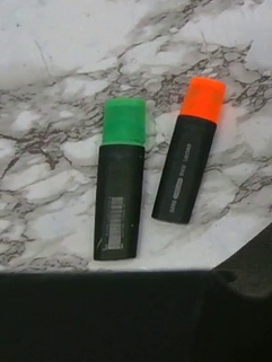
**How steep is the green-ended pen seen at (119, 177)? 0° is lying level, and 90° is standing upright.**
3 degrees

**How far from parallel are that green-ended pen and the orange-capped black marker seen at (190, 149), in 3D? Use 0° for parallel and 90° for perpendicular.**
15 degrees

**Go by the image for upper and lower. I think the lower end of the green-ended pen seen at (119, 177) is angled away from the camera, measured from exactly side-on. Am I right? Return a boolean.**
false

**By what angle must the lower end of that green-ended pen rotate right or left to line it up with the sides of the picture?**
turn it right by 4 degrees

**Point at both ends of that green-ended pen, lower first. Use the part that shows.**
(114, 259) and (125, 98)

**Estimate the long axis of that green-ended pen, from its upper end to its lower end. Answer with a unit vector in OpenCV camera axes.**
x=-0.03, y=0.98, z=-0.22

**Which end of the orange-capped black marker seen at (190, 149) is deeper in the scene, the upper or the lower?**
upper

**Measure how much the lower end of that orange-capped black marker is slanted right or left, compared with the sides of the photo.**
left by 18 degrees

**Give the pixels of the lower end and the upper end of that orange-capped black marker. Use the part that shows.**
(167, 221) and (212, 79)

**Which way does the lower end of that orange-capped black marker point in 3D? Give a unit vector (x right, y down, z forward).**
x=-0.29, y=0.94, z=-0.17

